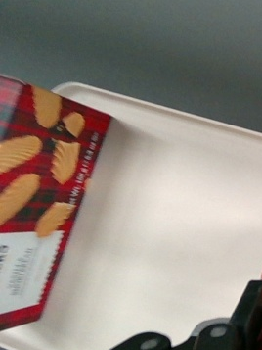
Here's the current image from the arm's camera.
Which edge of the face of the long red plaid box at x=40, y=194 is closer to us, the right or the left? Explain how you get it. Normal (right, down, forward): [0.79, 0.27, -0.55]
Result: The left edge
